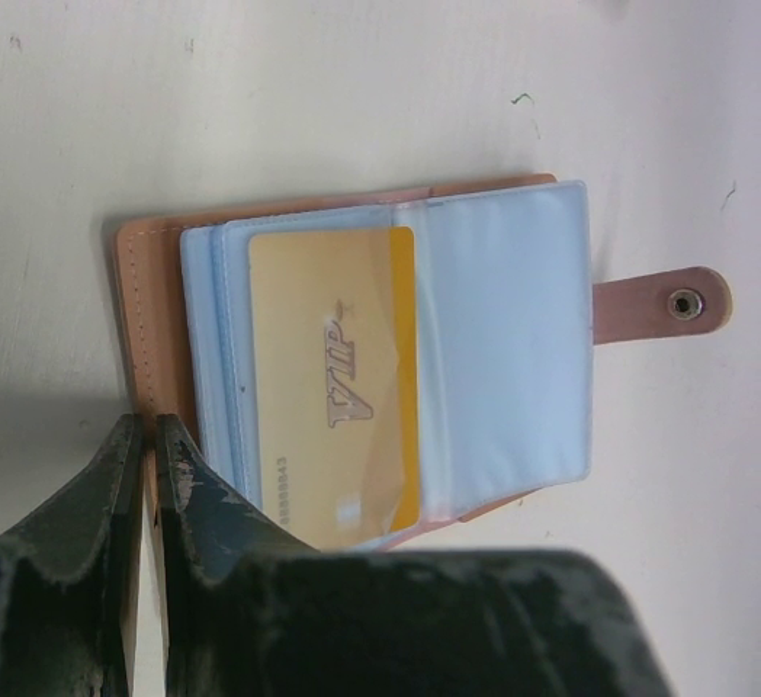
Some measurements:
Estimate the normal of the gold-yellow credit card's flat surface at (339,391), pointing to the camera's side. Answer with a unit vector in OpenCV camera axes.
x=0.71, y=0.07, z=-0.70
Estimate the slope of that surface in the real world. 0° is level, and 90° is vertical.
1°
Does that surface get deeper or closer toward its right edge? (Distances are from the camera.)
deeper
